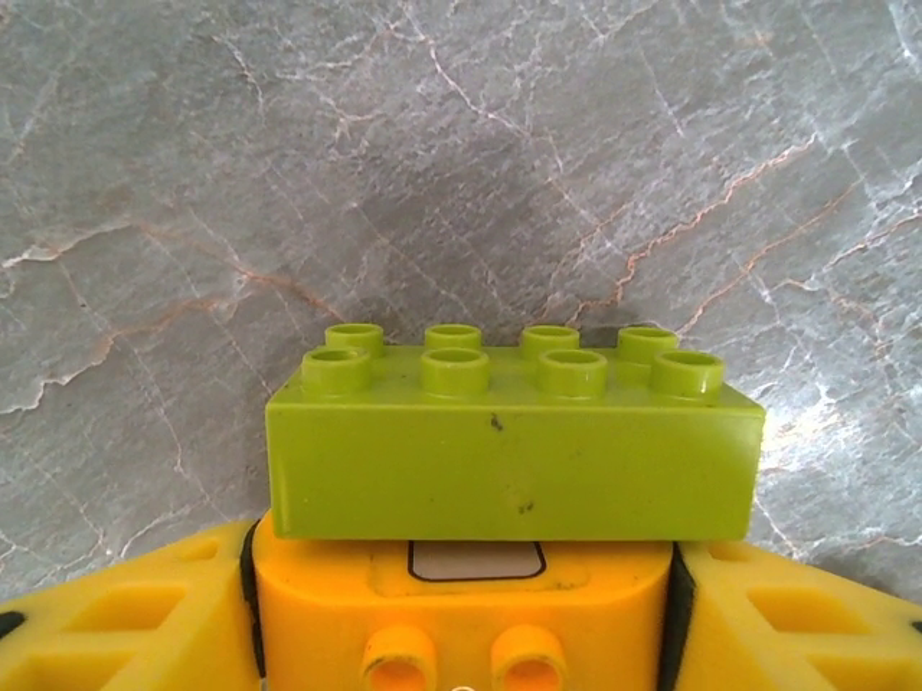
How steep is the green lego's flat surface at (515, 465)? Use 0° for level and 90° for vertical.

3°

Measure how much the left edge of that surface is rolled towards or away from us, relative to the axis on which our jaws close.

1° towards

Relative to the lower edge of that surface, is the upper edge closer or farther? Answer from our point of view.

Closer

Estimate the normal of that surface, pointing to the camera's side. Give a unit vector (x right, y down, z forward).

[0.01, 0.20, -0.98]

